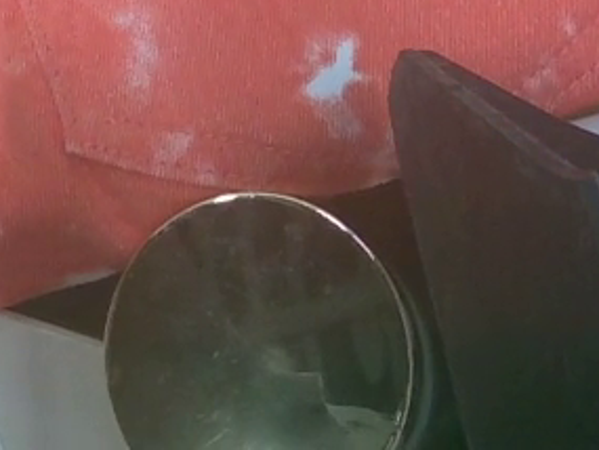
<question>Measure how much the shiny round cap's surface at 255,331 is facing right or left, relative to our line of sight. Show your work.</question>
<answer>Normal (right, down, forward): [-0.16, -0.05, -0.99]
Result: 12° left</answer>
